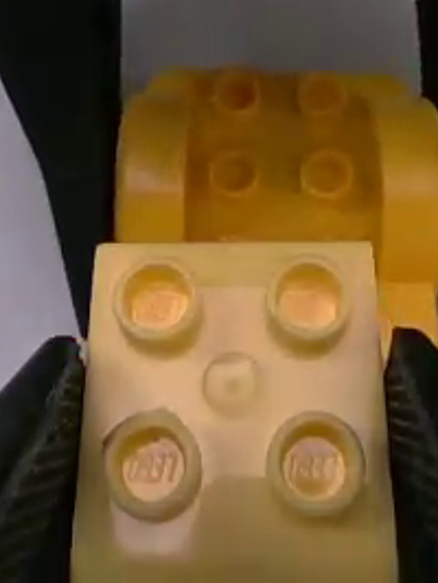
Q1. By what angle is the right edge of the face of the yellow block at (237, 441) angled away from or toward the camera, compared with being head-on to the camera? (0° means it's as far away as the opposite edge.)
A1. 0°

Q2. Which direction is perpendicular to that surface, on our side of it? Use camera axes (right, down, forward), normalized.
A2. [-0.01, -0.27, -0.96]

